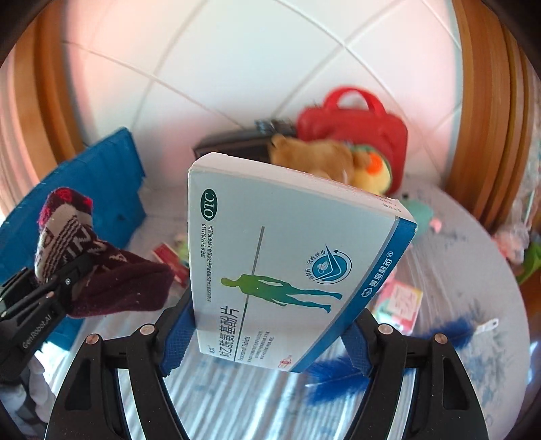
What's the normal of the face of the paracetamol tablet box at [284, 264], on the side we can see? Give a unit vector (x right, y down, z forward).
(-0.10, 0.44, -0.89)
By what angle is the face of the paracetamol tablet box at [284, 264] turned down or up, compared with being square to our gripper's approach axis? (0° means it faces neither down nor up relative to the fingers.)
14° down.
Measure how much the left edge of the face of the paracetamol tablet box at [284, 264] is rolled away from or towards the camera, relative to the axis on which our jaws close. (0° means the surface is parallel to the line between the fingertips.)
6° away.
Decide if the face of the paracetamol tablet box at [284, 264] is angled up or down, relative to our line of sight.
Down.
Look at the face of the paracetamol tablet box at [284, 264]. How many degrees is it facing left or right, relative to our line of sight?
3° left.
